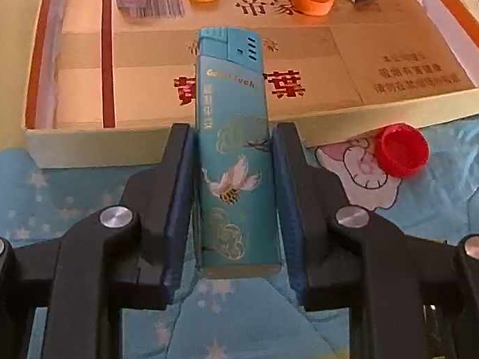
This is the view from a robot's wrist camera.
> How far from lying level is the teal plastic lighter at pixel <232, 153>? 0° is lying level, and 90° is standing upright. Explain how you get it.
Ends: upper <226, 26>; lower <240, 278>
Axis, lower to upper (right, down, forward): x=-0.06, y=-0.95, z=0.30
Up: x=0.18, y=-0.46, z=-0.87
Result: 10 deg.
